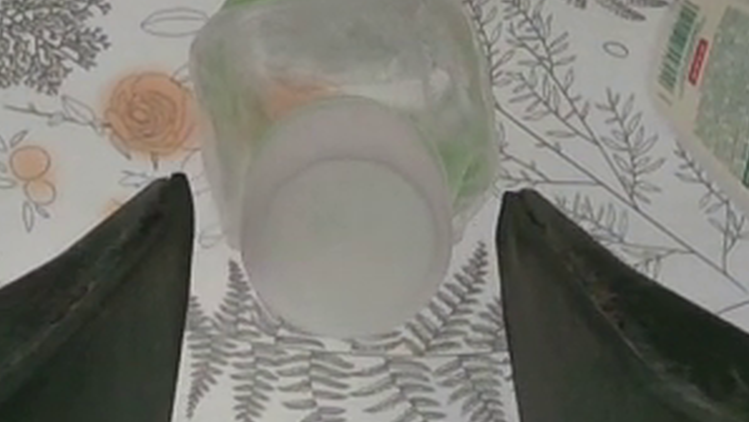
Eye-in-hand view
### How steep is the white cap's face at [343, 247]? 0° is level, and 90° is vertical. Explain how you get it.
Normal (right, down, forward): (-0.01, 0.31, -0.95)
Up: (0.03, 0.40, -0.92)
Result: 6°

